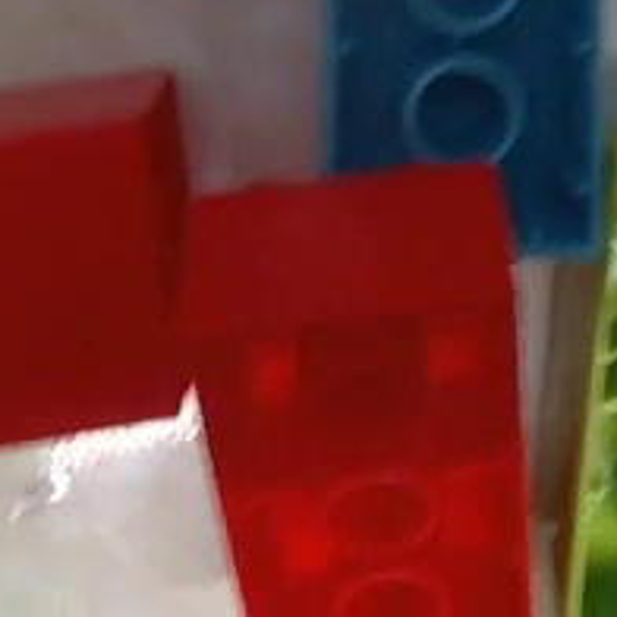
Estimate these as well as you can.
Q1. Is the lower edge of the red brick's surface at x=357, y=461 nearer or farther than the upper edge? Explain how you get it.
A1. Normal (right, down, forward): [0.01, 0.64, -0.77]
Result: farther

